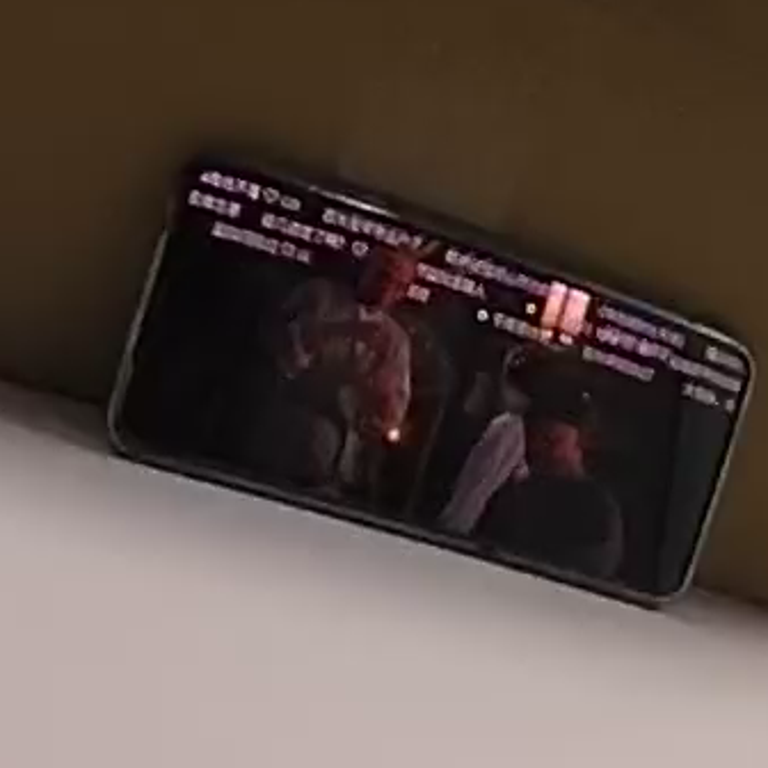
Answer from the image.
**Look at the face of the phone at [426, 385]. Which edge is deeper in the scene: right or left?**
Right

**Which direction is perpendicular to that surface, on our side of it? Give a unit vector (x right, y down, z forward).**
[0.30, 0.03, -0.95]

